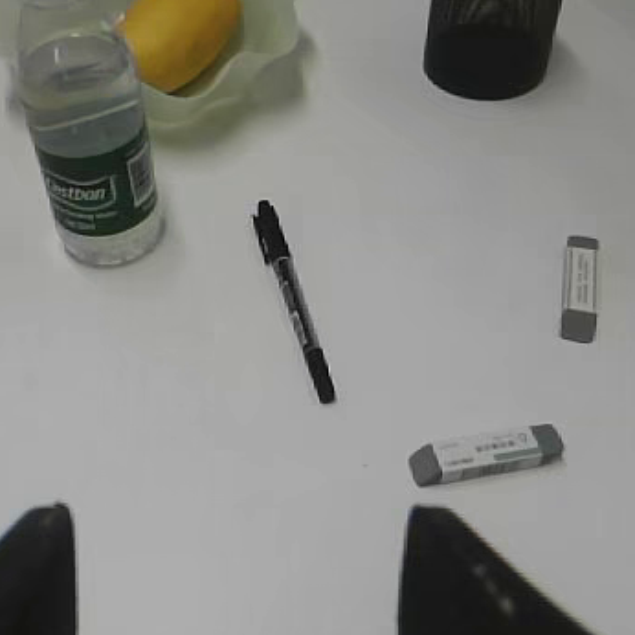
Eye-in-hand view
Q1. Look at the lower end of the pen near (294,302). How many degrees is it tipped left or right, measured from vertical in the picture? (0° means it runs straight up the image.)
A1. 20° right

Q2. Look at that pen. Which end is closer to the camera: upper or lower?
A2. the lower end

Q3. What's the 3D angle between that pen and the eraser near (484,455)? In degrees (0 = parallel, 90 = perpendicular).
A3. 87°

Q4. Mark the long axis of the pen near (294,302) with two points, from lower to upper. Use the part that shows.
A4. (331,402) and (258,202)

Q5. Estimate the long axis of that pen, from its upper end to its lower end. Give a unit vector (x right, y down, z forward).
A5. x=0.27, y=0.72, z=-0.64

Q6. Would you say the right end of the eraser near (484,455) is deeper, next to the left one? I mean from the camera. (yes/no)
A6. yes

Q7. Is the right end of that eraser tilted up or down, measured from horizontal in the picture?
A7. up

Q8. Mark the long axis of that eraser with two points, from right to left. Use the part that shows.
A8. (562,443) and (410,467)

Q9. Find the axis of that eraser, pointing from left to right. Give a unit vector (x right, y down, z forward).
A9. x=0.97, y=-0.15, z=0.18

